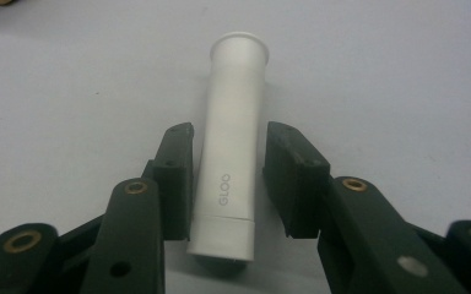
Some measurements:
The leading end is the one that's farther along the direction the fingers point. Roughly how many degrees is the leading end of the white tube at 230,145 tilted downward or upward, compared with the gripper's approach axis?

Up by 49°

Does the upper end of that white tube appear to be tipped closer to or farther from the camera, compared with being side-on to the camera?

Farther

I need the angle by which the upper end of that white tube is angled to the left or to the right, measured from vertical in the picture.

Right by 6°

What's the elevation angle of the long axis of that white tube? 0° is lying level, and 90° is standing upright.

5°

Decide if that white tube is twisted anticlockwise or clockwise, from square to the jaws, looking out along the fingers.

Clockwise

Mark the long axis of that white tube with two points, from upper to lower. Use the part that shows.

242,33 and 217,257

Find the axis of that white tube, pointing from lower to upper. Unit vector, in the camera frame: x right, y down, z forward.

[0.09, -0.91, 0.41]

